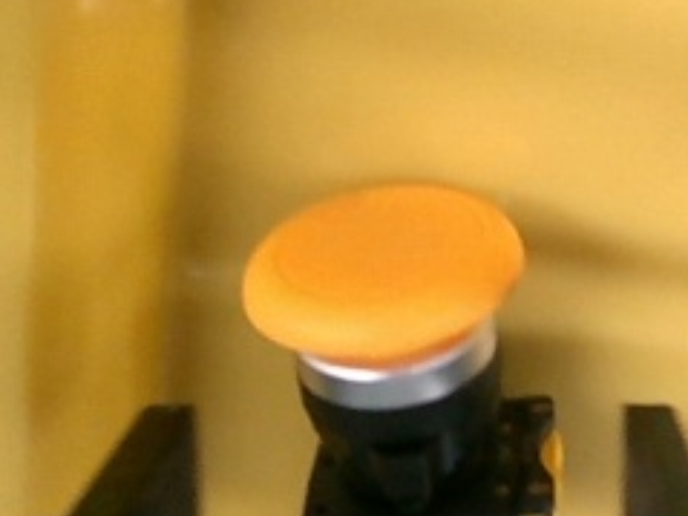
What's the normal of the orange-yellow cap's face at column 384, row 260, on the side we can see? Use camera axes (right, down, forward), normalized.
[-0.10, -0.82, -0.56]
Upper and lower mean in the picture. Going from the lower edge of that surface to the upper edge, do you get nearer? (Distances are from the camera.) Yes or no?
No
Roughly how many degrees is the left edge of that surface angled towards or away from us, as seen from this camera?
8 degrees away from us
